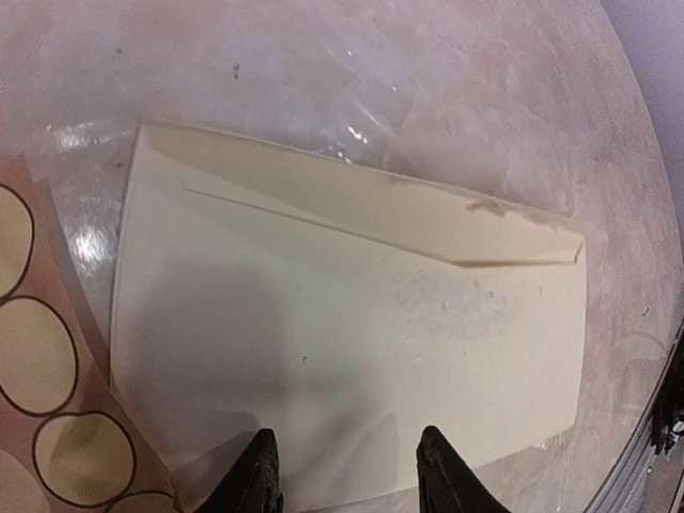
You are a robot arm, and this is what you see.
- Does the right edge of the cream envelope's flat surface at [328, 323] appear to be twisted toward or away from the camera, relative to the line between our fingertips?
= Away from the camera
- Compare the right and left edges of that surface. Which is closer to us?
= The left edge
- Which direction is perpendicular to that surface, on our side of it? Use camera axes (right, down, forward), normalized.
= [0.48, -0.10, -0.87]
